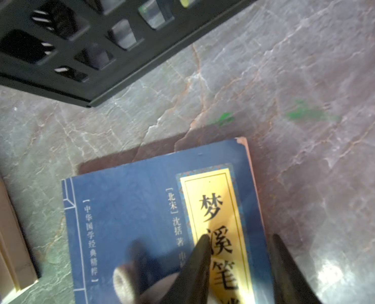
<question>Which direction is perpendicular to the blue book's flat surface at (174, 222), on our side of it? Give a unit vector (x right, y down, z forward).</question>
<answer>[-0.52, -0.02, -0.85]</answer>
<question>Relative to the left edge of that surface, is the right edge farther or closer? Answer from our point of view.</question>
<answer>Closer</answer>
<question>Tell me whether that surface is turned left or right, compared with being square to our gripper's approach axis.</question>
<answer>Left</answer>
